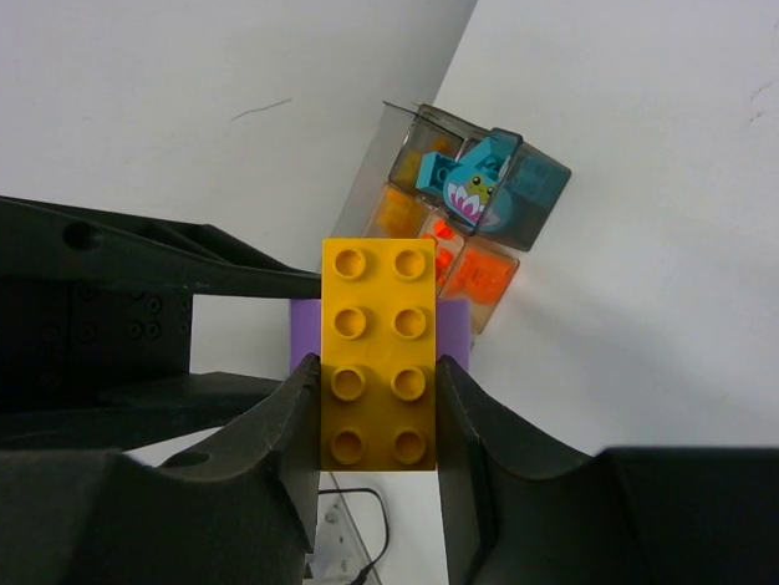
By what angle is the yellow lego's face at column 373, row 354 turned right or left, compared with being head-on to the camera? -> 0°
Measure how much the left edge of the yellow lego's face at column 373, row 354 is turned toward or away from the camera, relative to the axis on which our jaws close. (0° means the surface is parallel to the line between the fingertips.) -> toward the camera by 1°
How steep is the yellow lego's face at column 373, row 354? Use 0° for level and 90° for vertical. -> 57°
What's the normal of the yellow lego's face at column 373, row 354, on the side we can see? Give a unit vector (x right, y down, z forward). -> [0.02, -0.16, -0.99]
